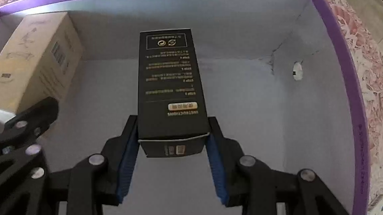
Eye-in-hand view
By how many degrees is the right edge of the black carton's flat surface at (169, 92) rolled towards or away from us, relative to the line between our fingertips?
1 degree towards us.
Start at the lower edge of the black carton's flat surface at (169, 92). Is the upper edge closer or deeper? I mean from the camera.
Deeper.
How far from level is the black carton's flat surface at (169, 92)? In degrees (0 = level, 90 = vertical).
12 degrees.
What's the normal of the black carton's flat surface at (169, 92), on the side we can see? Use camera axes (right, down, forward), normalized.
(0.06, -0.45, -0.89)
